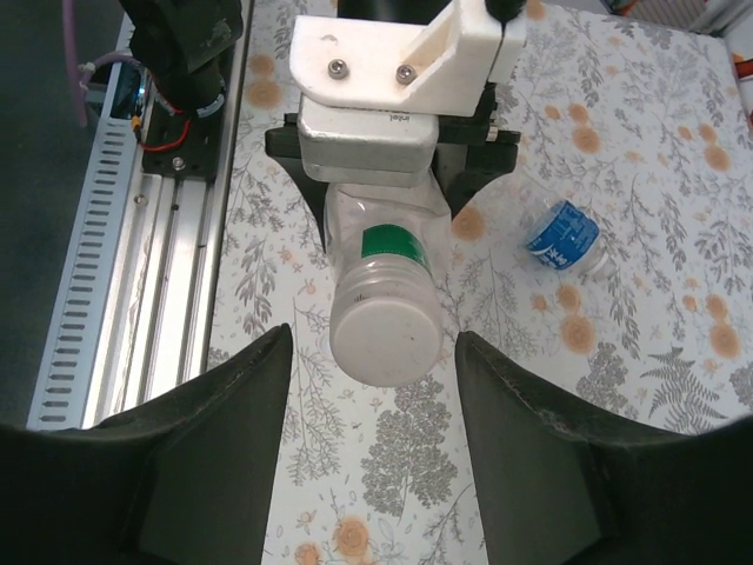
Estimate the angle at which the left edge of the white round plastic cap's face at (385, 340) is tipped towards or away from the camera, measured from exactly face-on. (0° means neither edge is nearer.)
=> 0°
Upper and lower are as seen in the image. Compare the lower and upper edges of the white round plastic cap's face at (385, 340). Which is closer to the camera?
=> the upper edge
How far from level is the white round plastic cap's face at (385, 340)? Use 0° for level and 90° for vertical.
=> 48°
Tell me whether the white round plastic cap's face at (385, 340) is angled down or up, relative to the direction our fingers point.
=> up
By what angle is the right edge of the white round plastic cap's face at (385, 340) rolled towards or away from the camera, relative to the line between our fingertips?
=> 0°
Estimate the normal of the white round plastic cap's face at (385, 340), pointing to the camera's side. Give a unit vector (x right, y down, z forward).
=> x=-0.01, y=0.47, z=-0.88
